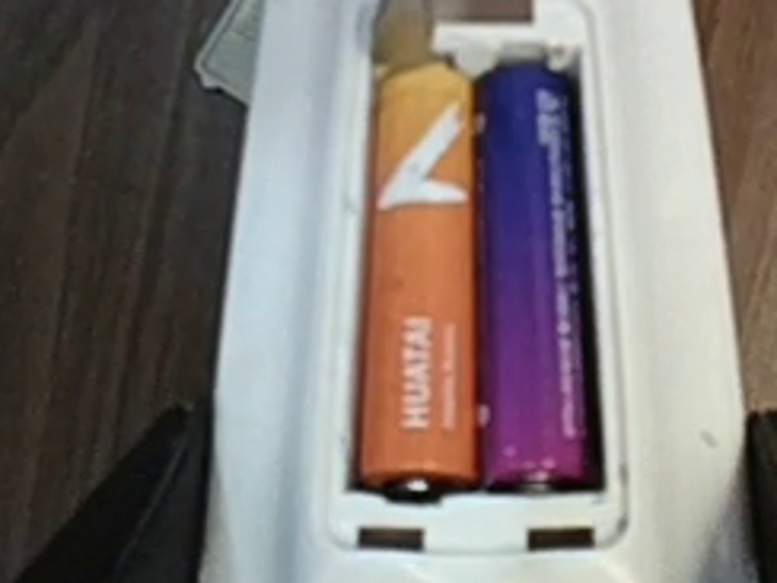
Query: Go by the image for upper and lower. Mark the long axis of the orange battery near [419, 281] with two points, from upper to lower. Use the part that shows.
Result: [421, 64] and [419, 498]
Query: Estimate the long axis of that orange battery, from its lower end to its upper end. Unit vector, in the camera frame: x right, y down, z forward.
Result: [0.02, -0.94, 0.33]
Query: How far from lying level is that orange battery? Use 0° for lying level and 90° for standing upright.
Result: 20°
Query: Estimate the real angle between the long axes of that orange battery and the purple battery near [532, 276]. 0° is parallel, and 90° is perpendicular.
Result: 1°
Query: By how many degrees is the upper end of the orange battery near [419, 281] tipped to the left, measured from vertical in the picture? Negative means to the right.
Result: 0
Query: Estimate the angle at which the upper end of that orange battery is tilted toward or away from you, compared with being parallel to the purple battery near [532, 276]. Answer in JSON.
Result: {"direction": "none", "degrees": 0}
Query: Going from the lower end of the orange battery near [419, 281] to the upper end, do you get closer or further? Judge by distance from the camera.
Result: Further
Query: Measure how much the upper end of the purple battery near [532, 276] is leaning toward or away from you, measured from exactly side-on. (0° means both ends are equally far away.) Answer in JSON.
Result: {"direction": "away", "degrees": 21}
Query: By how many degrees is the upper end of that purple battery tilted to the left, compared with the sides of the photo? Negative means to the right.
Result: 1
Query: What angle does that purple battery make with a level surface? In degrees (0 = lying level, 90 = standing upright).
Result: 21°
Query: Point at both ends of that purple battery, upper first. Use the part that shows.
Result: [526, 64] and [537, 488]
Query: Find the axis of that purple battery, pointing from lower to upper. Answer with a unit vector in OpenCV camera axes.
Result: [0.04, -0.94, 0.33]
